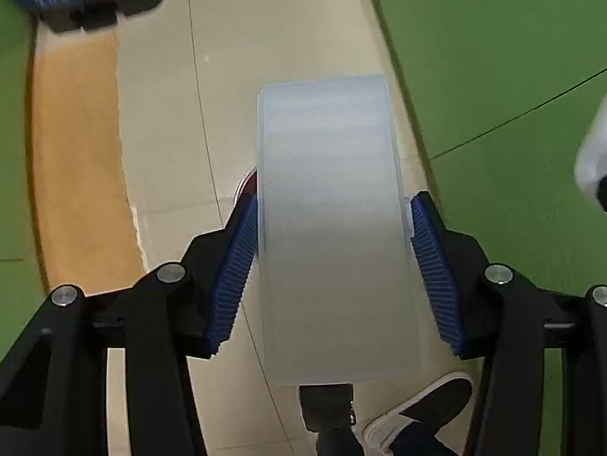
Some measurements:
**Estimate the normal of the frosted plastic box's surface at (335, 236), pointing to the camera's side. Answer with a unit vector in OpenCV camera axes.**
(-0.08, -0.14, -0.99)

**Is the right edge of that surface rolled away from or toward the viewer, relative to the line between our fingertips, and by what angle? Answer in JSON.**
{"direction": "toward", "degrees": 2}

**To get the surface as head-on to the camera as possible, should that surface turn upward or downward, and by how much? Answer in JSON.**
{"turn": "down", "degrees": 7}

